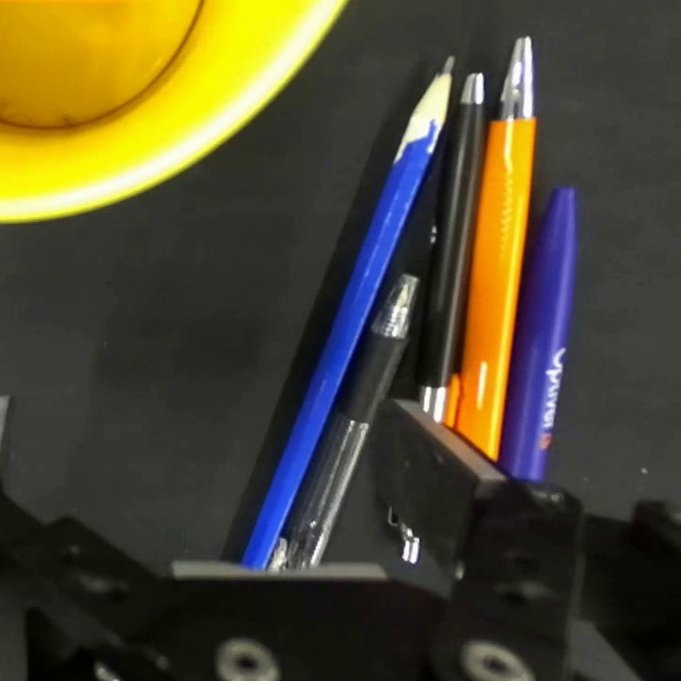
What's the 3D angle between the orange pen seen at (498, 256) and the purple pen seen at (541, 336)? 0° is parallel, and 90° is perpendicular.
4 degrees
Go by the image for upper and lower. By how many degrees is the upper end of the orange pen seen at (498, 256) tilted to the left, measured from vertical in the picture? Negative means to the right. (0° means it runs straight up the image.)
-7
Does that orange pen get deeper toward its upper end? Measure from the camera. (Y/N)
N
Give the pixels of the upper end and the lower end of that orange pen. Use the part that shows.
(524, 37) and (474, 456)
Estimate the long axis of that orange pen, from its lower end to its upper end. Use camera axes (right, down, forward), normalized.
x=0.04, y=-0.95, z=-0.32
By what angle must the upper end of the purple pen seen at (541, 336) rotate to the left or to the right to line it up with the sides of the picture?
turn it 8 degrees left
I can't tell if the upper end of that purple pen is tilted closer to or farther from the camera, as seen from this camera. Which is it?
closer
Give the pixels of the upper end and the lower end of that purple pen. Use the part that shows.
(561, 188) and (521, 479)
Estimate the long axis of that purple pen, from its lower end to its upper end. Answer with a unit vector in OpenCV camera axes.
x=0.05, y=-0.97, z=-0.25
